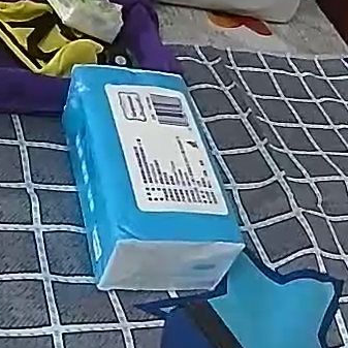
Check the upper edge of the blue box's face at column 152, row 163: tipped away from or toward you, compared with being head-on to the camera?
Away from me

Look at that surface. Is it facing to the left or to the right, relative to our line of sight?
To the right

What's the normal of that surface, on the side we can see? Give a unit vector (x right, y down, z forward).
[0.36, -0.66, -0.66]

